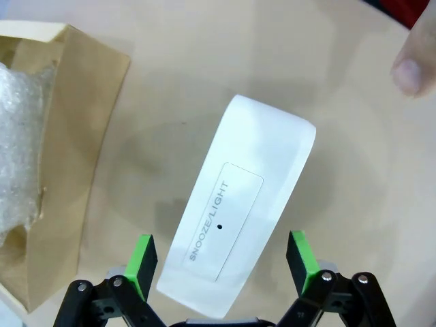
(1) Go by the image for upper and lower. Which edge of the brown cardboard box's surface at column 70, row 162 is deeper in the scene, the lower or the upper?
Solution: The lower edge
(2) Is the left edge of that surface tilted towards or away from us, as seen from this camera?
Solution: Towards us
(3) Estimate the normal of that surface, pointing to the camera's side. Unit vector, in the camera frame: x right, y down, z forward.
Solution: (0.92, 0.39, -0.06)
